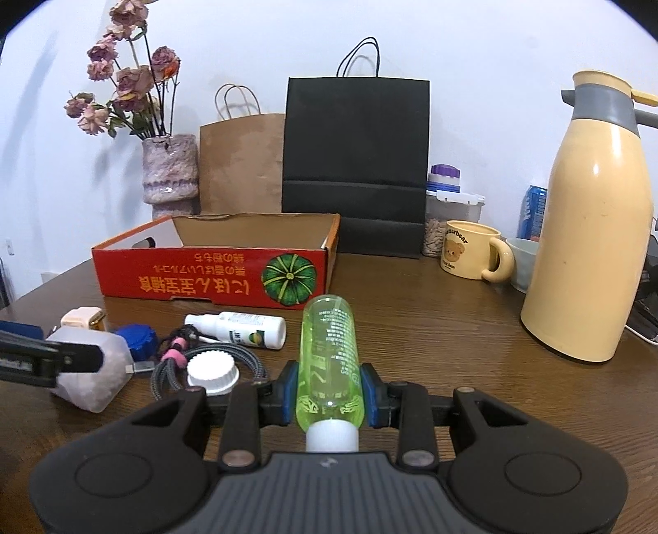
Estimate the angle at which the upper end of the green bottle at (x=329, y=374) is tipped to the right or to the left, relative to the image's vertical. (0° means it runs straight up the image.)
2 degrees left.

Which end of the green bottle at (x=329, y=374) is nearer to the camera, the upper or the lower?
Lower.

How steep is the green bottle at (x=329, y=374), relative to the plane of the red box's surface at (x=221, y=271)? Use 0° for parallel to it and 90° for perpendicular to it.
82 degrees.

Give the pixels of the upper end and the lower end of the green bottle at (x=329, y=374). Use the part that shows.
(x=327, y=295) and (x=331, y=452)

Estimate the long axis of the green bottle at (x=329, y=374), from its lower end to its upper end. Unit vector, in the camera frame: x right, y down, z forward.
(-0.02, -0.46, 0.89)

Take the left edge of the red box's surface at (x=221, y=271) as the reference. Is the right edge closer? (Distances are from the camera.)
Yep.

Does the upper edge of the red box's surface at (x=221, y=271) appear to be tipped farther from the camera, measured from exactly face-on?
Nope.

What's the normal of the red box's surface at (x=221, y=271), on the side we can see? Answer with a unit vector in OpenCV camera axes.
(-0.07, 0.38, -0.92)

